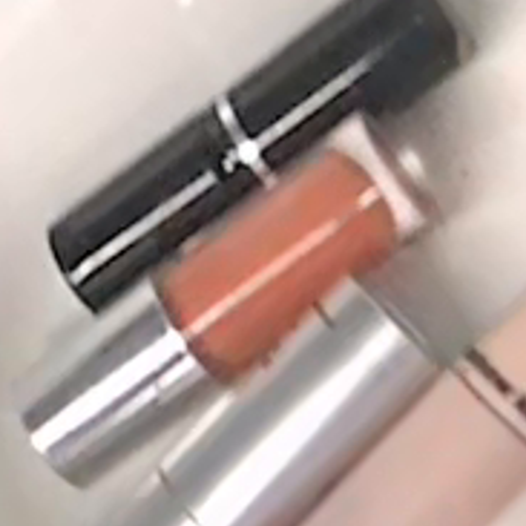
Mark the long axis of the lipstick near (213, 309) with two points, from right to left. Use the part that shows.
(396, 165) and (37, 448)

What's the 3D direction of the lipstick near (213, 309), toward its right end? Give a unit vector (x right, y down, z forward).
x=0.77, y=-0.58, z=-0.26

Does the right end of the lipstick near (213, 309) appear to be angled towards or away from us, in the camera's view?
Towards

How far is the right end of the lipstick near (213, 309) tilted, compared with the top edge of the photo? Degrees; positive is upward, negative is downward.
38

